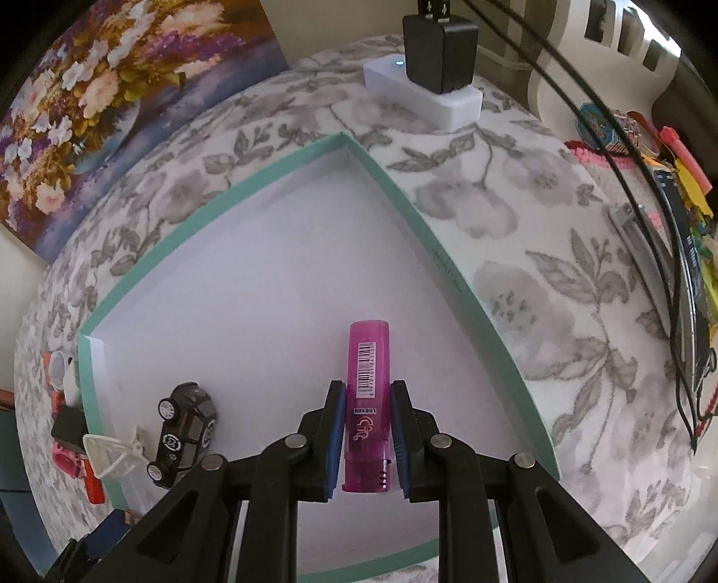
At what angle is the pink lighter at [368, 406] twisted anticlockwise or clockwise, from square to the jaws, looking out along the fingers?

0 deg.

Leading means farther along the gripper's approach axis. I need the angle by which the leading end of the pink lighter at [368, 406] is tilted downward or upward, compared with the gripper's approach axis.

Up by 51 deg.

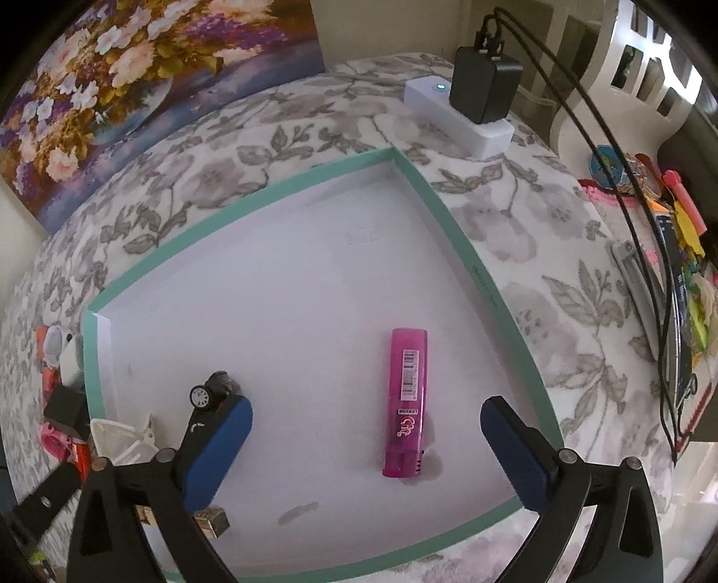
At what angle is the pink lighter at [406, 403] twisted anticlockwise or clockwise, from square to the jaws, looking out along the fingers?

Clockwise by 4 deg.

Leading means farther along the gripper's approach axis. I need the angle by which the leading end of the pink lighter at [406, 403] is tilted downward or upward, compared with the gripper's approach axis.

Up by 59 deg.

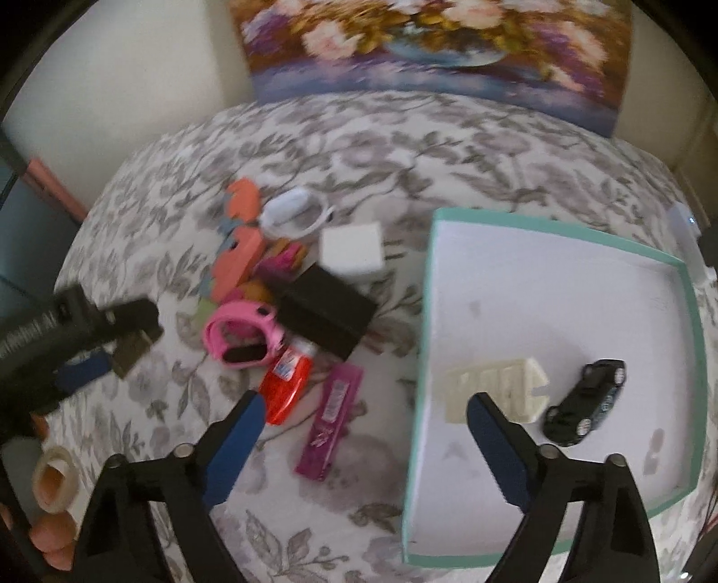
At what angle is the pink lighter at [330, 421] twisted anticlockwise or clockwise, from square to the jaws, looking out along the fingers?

Clockwise by 21 deg.

